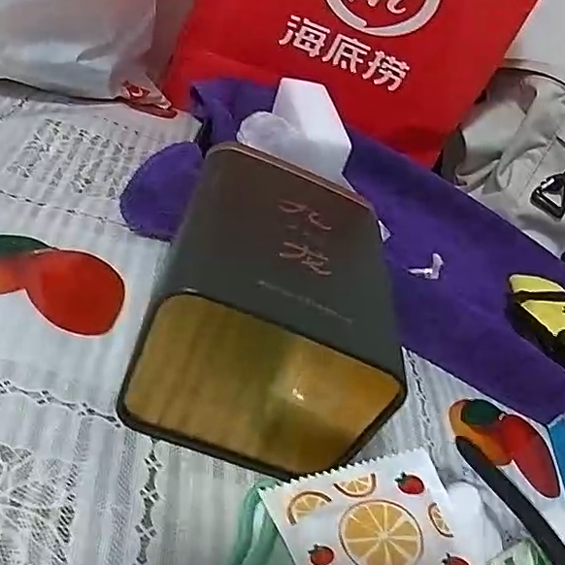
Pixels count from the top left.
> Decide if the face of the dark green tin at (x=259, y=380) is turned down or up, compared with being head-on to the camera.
down
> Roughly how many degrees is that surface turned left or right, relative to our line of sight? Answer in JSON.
{"direction": "left", "degrees": 6}
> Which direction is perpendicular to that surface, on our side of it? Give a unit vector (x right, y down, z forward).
x=-0.05, y=0.55, z=-0.84
